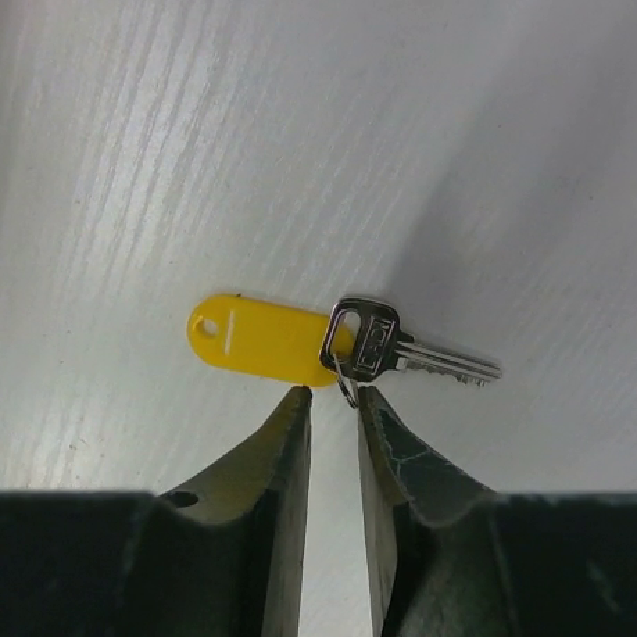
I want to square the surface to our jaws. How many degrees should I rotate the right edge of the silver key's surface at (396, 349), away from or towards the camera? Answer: 0 deg
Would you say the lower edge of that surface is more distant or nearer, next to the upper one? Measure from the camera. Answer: more distant
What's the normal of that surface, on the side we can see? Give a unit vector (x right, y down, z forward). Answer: [-0.03, 0.33, -0.94]
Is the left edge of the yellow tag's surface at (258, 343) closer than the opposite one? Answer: no
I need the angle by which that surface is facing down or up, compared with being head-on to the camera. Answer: down by 23 deg
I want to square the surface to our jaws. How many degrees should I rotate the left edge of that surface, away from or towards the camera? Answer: turn it towards the camera by 3 deg
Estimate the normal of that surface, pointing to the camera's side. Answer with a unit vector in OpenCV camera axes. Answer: [-0.09, 0.34, -0.94]
